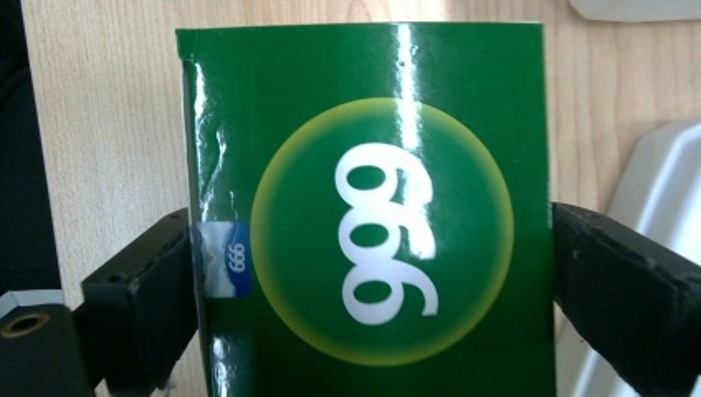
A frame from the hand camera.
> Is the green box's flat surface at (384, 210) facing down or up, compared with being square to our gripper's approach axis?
up
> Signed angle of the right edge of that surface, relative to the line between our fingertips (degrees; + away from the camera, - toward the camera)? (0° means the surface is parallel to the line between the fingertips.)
3
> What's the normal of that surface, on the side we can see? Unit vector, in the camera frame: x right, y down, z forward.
[0.06, 0.05, -1.00]
